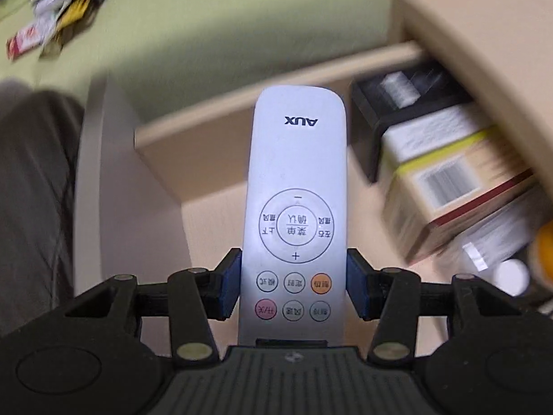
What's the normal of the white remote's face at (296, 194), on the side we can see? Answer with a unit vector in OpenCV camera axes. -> [-0.02, -0.21, -0.98]
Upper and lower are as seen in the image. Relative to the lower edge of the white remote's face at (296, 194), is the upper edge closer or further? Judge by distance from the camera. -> further
